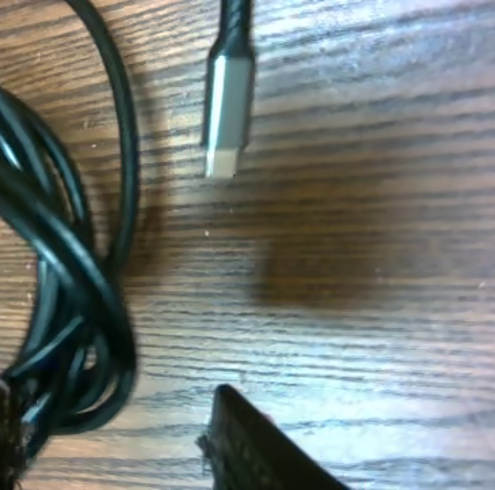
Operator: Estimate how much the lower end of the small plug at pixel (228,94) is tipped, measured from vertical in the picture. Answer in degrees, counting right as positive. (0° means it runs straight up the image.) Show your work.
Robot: Ends: lower (220,178); upper (237,0)
Result: -5
